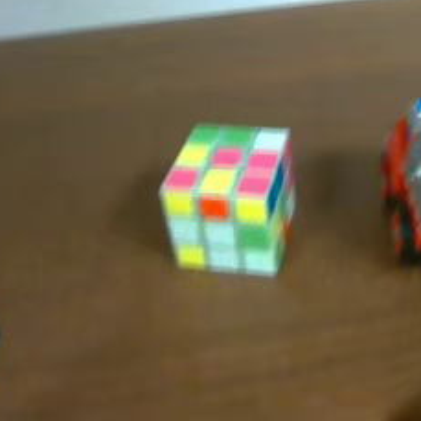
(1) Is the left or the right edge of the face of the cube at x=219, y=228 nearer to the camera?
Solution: The right edge
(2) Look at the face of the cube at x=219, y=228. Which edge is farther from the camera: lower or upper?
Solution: The lower edge
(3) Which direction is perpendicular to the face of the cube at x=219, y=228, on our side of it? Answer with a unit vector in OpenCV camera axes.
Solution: (-0.29, 0.69, -0.67)
